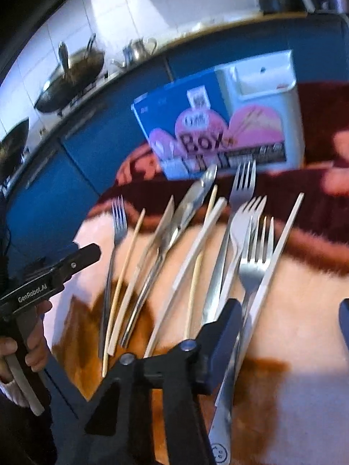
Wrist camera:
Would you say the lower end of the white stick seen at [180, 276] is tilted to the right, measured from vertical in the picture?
no
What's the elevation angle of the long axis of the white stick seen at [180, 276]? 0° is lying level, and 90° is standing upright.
4 degrees
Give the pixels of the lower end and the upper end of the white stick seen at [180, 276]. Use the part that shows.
[146, 357] and [224, 198]
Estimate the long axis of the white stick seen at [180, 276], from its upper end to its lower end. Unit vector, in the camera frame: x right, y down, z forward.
(-0.51, 0.83, -0.20)
